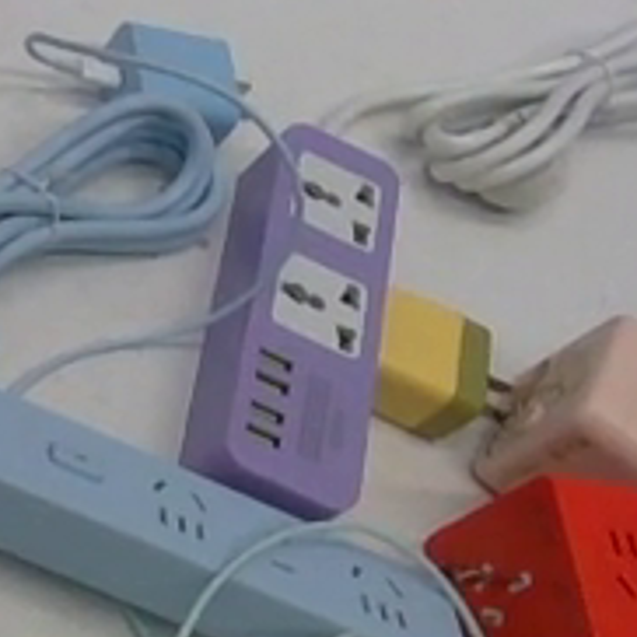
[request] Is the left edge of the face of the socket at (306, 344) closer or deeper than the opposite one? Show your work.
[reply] Normal (right, down, forward): x=0.56, y=-0.49, z=-0.67
Result: closer
